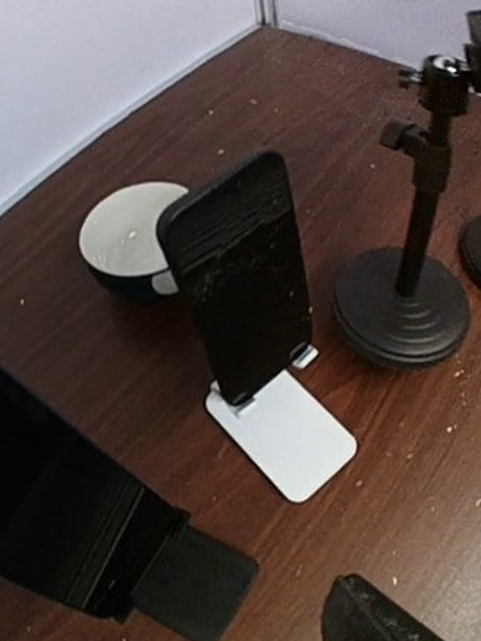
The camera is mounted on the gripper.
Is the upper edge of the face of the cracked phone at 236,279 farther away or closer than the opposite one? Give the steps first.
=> Normal (right, down, forward): x=0.65, y=0.48, z=-0.59
Result: closer
